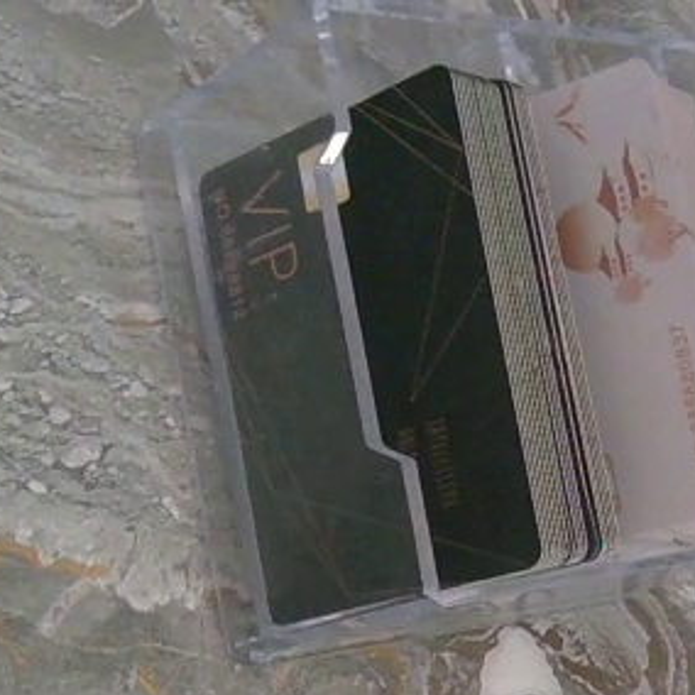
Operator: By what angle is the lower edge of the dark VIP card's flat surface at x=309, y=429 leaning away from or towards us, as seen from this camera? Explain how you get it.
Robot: Normal (right, down, forward): [-0.76, -0.13, -0.64]
Result: towards us by 6°
